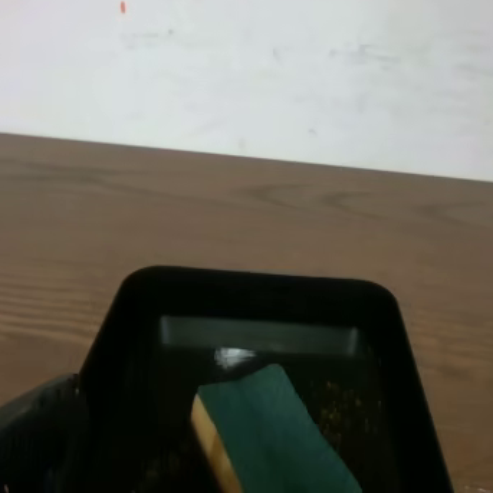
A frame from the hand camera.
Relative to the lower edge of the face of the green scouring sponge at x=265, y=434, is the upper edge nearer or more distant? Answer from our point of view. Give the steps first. Normal (right, down, forward): [0.01, -0.80, -0.60]
Result: More distant.
